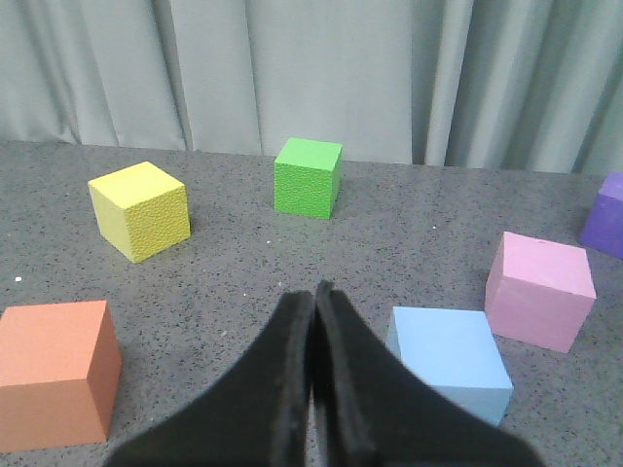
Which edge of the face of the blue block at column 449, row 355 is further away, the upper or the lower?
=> the upper edge
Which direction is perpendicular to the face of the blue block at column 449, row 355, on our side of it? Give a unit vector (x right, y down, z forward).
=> x=0.03, y=-0.80, z=-0.60
